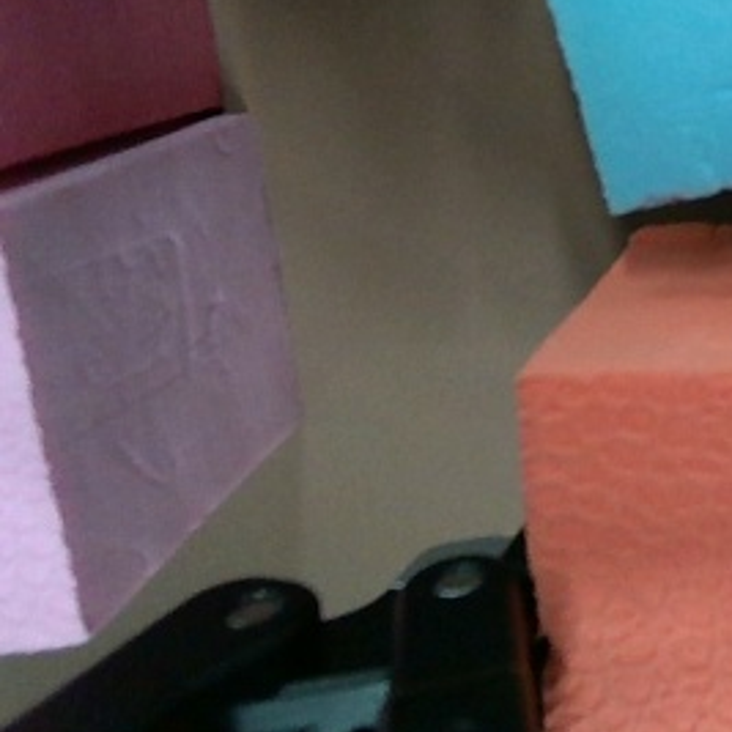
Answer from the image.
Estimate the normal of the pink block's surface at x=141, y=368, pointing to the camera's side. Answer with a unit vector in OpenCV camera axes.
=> [0.91, -0.01, -0.43]
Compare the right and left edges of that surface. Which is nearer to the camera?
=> the left edge
